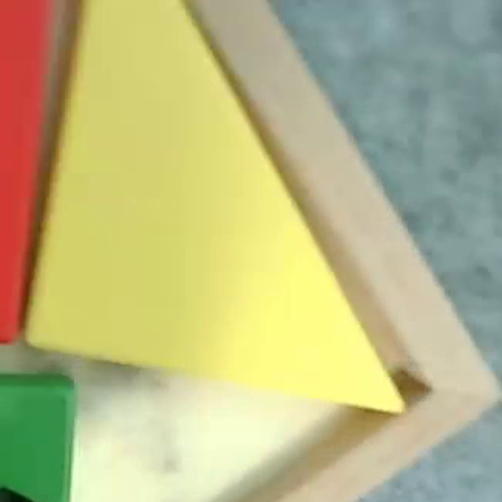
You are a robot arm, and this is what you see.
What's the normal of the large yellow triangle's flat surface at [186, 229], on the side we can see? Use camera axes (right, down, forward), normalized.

(0.37, 0.08, -0.93)

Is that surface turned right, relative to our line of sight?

Yes

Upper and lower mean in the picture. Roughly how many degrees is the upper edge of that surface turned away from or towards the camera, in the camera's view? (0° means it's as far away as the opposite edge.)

3° towards

